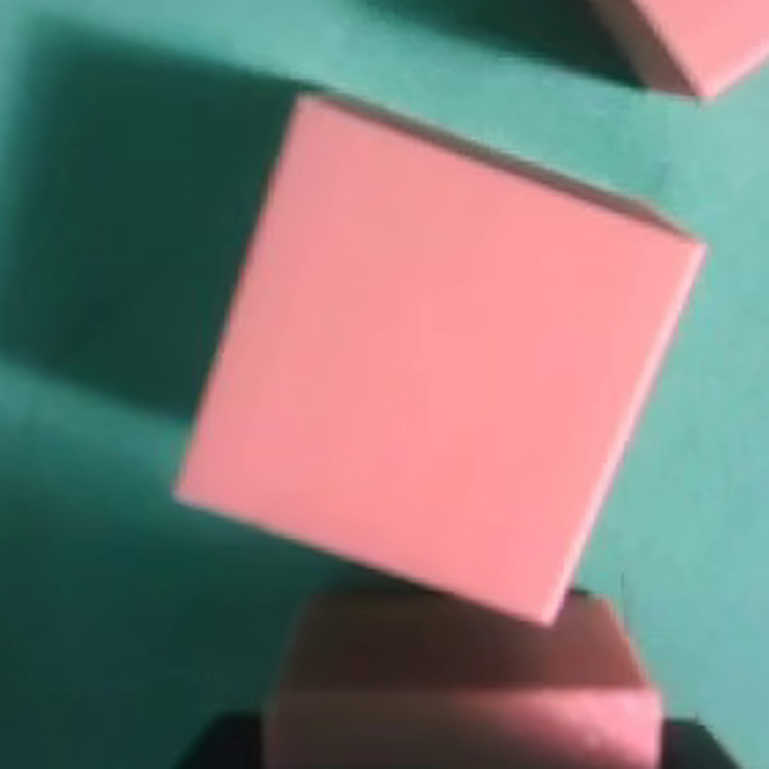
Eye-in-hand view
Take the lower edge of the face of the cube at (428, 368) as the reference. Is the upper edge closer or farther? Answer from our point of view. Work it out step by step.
Normal (right, down, forward): [-0.06, 0.19, -0.98]
Result: closer
